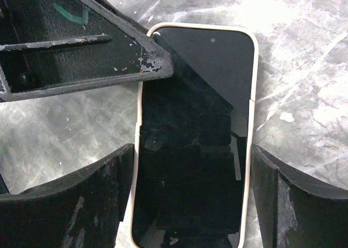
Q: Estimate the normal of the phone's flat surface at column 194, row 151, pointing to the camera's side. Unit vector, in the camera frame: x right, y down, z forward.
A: [-0.18, -0.01, -0.98]
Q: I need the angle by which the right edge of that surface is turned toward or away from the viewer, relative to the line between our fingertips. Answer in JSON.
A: {"direction": "toward", "degrees": 3}
